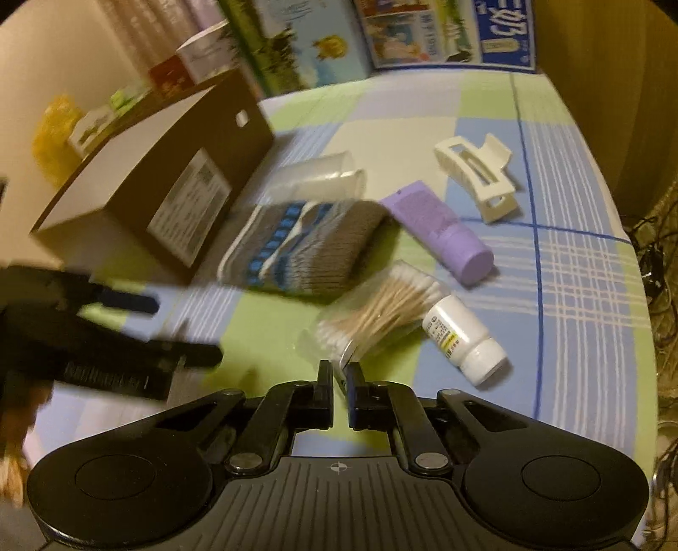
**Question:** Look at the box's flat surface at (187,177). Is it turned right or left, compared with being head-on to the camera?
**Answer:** right

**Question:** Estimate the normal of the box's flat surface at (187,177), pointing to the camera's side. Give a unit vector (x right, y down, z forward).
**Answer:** x=0.92, y=0.05, z=-0.38

